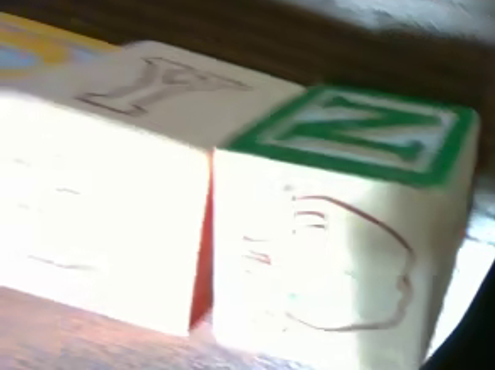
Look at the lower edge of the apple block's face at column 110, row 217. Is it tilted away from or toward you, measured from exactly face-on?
away
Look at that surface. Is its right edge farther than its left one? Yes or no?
no
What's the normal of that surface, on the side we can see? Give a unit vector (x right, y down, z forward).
(-0.53, 0.41, -0.74)
